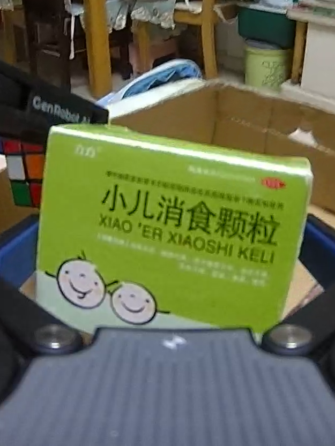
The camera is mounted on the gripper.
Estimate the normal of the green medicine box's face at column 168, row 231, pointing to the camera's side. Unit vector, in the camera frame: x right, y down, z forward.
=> (-0.25, 0.20, -0.95)
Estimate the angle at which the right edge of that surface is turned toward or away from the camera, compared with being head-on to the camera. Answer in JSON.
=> {"direction": "toward", "degrees": 15}
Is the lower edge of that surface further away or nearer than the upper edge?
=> Further away.
